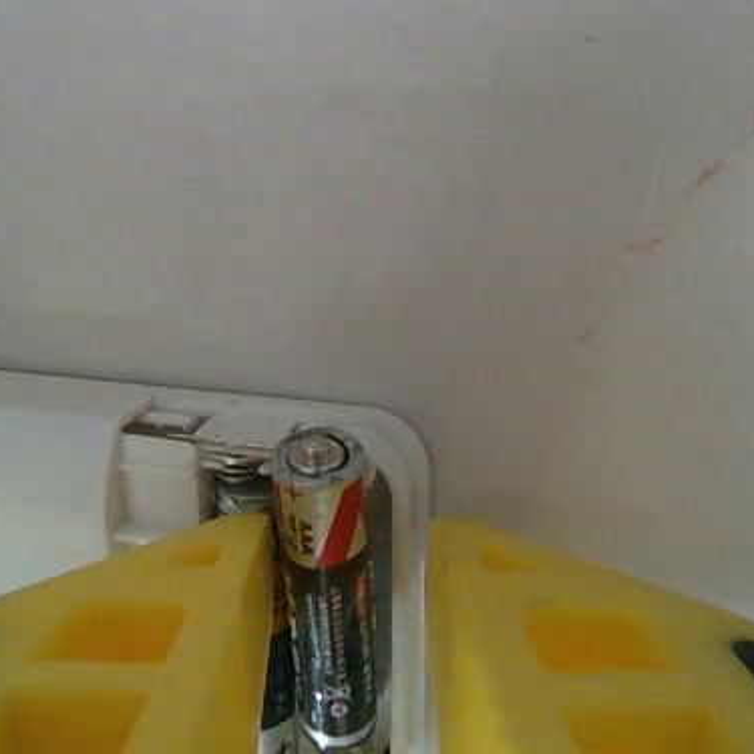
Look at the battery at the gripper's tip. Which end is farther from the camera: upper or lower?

The lower end.

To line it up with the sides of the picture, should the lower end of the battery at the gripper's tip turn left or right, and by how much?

Turn it left by 6°.

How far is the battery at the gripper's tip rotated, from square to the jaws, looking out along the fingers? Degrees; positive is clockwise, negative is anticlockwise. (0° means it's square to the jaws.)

-5

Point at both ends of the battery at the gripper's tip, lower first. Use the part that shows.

343,747 and 311,428

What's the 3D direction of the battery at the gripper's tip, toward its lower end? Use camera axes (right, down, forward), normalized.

[0.06, 0.90, 0.44]

